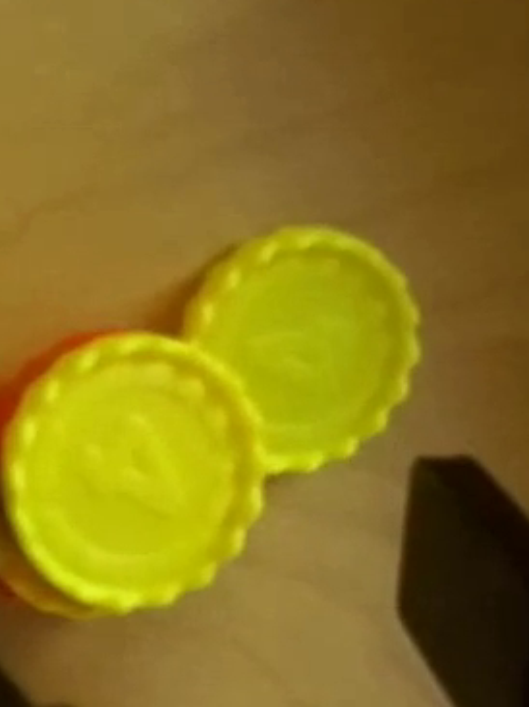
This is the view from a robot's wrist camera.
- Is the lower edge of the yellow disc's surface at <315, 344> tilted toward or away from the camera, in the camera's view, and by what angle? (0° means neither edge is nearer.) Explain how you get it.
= Normal (right, down, forward): x=0.38, y=0.29, z=-0.88
Result: away from the camera by 18°
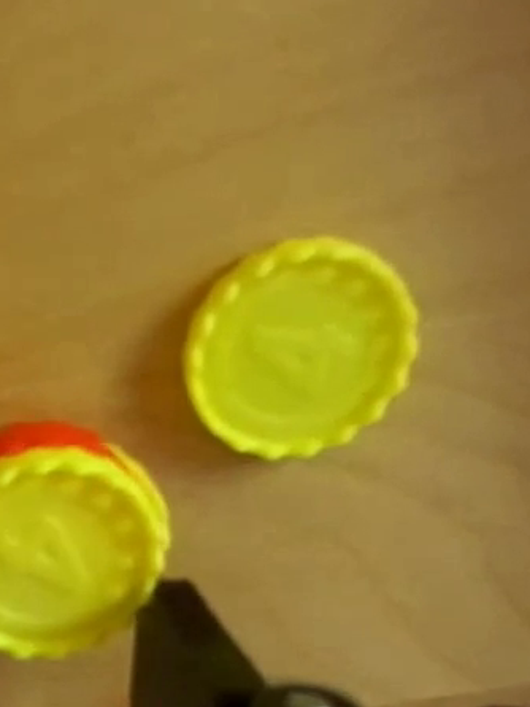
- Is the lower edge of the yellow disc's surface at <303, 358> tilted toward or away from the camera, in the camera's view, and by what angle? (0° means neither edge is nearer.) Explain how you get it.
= Normal (right, down, forward): x=0.31, y=0.39, z=-0.87
Result: away from the camera by 25°
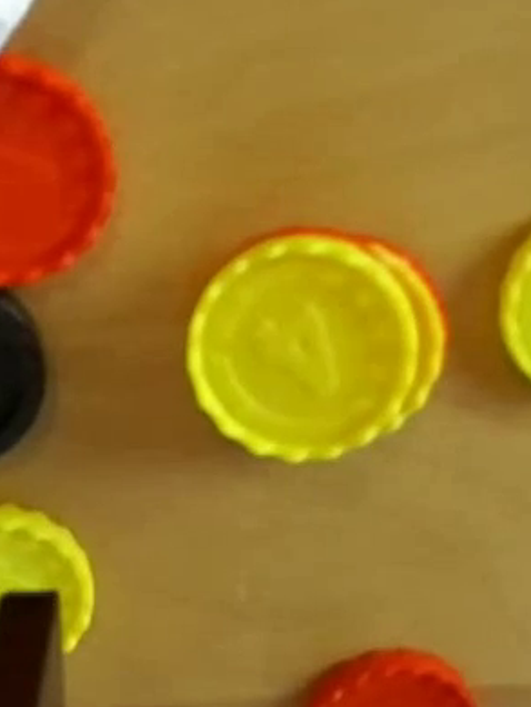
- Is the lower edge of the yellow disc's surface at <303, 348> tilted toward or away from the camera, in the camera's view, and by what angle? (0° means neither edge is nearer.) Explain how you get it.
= Normal (right, down, forward): x=-0.04, y=0.28, z=-0.96
Result: away from the camera by 16°
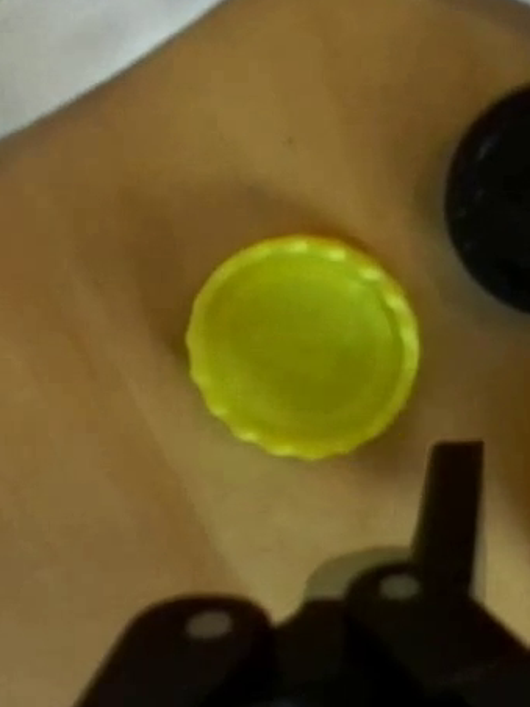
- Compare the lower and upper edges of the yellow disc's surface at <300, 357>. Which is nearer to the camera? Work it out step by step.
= Normal (right, down, forward): x=-0.21, y=0.29, z=-0.93
Result: the upper edge
